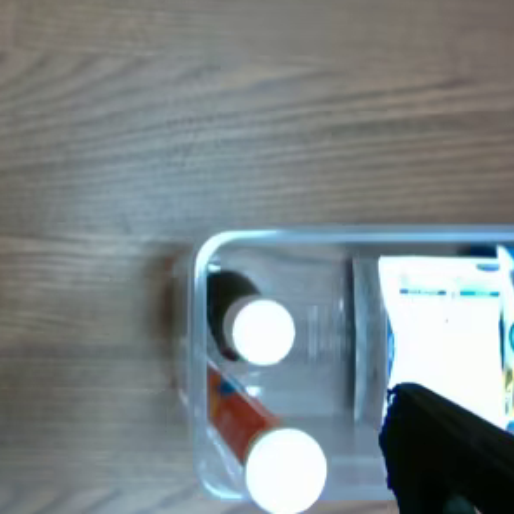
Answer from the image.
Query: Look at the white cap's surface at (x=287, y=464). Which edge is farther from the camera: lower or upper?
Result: the lower edge
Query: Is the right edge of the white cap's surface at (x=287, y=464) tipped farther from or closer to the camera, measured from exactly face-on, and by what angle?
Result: 21° farther from the camera
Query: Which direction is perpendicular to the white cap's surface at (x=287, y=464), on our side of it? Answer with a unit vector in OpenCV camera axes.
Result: x=0.30, y=0.09, z=-0.95
